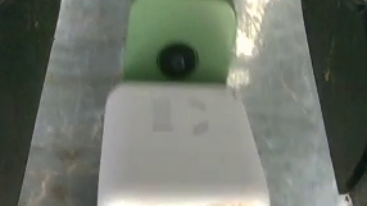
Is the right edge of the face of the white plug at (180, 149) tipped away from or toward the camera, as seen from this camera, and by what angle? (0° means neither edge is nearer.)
Away by 11°.
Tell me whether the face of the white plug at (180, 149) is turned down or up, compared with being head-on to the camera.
Up.
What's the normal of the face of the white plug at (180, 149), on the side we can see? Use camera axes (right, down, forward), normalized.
x=0.15, y=-0.73, z=-0.66
